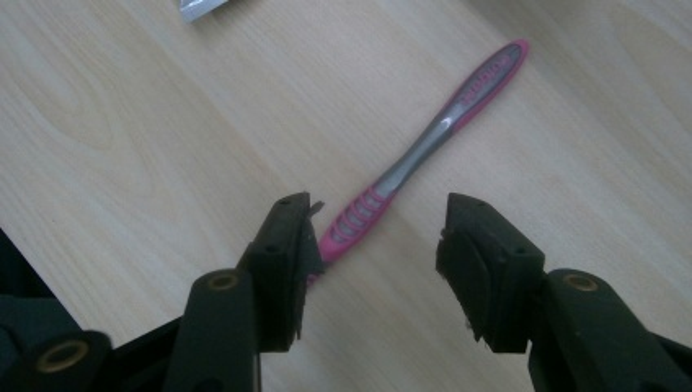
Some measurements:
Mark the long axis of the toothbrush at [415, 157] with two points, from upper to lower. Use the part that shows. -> [525, 40] and [320, 257]
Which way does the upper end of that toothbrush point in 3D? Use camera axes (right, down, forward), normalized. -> (0.69, -0.73, 0.01)
